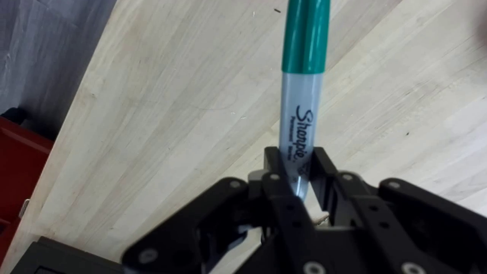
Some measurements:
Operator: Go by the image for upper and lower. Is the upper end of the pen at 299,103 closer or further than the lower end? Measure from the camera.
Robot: Closer
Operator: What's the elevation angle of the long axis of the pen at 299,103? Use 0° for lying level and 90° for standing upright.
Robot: 15 deg
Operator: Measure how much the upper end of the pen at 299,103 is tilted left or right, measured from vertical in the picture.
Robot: 5 deg right
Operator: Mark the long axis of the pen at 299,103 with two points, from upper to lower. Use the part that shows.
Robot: 308,0 and 291,198
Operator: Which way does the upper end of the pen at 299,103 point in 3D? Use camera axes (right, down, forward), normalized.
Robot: x=0.00, y=-0.92, z=-0.39
